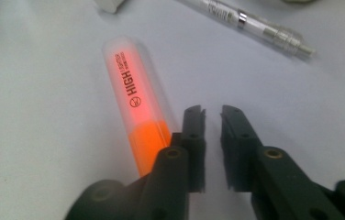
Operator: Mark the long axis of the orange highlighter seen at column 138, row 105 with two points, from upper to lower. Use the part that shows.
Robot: column 114, row 38 and column 161, row 168
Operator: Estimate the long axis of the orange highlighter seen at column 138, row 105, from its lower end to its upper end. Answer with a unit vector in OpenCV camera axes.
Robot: (-0.36, -0.82, 0.45)
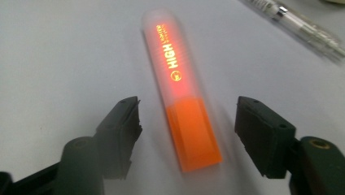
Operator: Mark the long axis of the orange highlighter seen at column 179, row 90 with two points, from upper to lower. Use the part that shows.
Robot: column 155, row 11 and column 203, row 168
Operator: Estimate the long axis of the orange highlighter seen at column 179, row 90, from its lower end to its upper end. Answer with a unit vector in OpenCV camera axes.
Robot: (-0.26, -0.90, 0.36)
